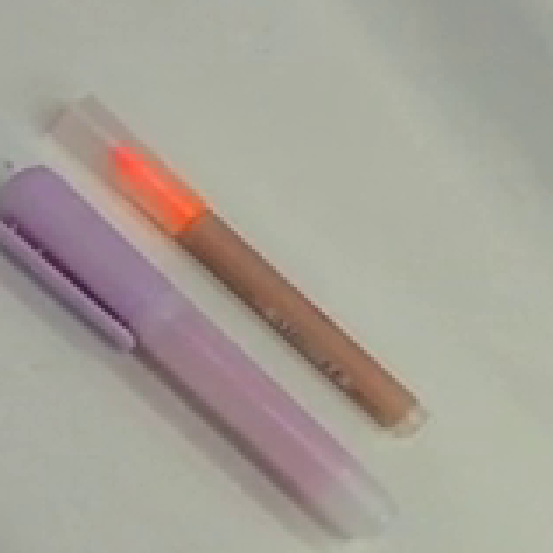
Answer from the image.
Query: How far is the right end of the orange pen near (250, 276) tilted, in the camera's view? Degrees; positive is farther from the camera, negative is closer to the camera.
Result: 1
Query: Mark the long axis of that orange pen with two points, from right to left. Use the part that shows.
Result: (416, 426) and (66, 109)
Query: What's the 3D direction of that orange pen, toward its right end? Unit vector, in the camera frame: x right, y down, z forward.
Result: x=0.72, y=0.70, z=0.03
